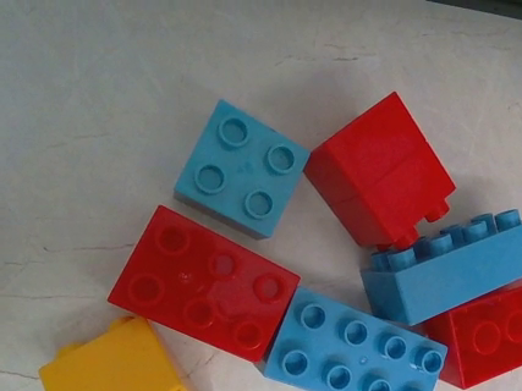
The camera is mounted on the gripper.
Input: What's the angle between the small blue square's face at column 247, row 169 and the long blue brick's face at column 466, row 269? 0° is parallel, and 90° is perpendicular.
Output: 1°
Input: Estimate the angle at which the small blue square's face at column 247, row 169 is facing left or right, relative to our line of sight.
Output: right by 10°
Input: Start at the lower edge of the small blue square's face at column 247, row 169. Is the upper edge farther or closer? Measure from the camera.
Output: farther
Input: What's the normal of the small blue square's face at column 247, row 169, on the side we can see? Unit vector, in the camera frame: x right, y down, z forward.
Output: [0.19, -0.12, -0.98]
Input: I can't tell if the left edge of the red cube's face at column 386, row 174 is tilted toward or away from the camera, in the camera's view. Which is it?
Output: toward
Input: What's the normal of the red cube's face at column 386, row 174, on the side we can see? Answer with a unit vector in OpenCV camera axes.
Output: [0.18, -0.12, -0.98]
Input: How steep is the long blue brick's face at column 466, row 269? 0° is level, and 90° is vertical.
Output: 0°
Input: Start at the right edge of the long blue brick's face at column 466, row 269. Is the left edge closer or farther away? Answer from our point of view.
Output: closer
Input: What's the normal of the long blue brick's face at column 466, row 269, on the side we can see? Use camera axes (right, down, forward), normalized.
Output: [0.18, -0.12, -0.98]
